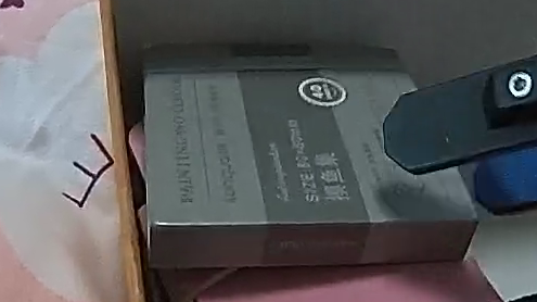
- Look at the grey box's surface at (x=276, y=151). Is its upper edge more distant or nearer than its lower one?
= More distant.
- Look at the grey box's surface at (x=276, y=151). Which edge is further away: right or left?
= Right.
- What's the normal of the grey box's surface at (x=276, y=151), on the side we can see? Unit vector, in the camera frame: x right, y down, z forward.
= [0.12, -0.77, -0.62]
